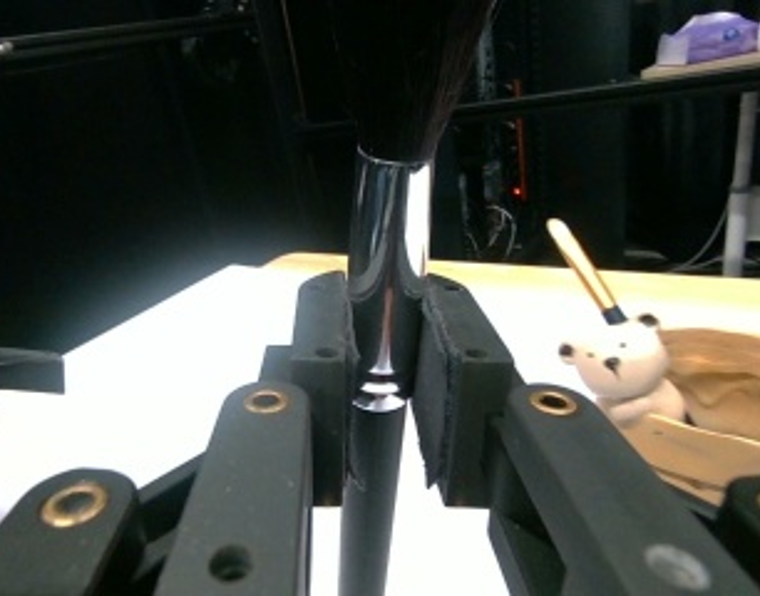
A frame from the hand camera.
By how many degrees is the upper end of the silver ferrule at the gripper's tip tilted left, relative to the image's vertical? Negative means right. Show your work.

Ends: upper (393, 153); lower (385, 393)
Result: -2

